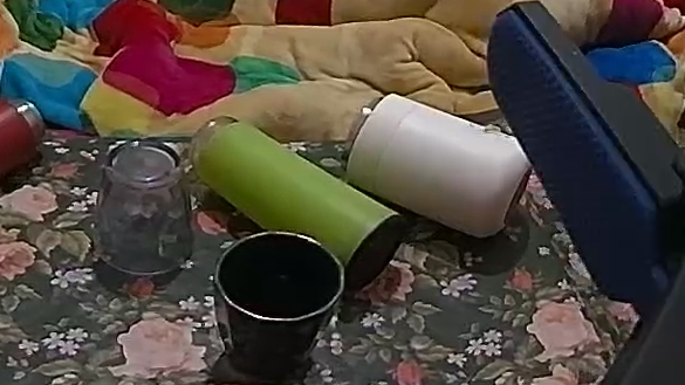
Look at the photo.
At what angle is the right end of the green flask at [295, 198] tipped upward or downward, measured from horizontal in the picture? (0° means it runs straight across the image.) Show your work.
Ends: right [397, 252]; left [195, 139]
Result: Down by 29 degrees

